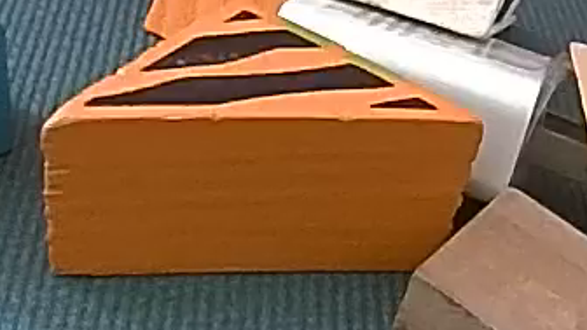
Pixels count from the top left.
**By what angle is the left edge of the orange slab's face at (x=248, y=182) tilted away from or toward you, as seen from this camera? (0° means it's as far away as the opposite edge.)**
10° toward

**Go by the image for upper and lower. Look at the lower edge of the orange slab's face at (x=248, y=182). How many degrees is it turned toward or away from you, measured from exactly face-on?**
39° away

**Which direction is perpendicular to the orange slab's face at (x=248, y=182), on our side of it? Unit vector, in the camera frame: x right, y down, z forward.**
x=0.17, y=0.61, z=-0.77

